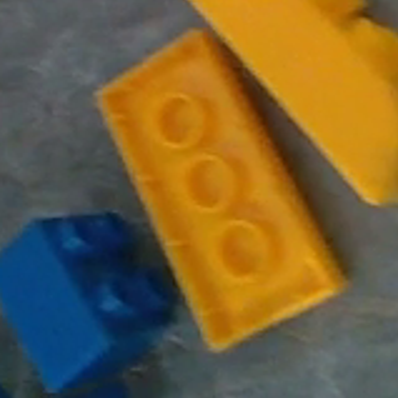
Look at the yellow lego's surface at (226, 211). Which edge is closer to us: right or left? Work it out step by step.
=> Normal (right, down, forward): x=-0.45, y=0.01, z=-0.90
Result: Right
